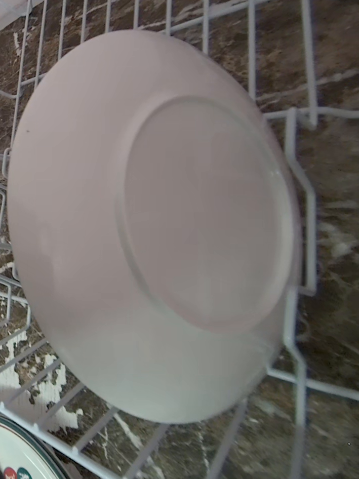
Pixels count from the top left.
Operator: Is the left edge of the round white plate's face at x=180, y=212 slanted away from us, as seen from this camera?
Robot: Nope.
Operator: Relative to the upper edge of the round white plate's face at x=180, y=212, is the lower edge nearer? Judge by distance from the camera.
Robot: Yep.
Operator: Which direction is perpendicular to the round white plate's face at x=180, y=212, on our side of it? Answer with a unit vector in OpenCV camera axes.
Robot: (0.77, -0.08, -0.64)
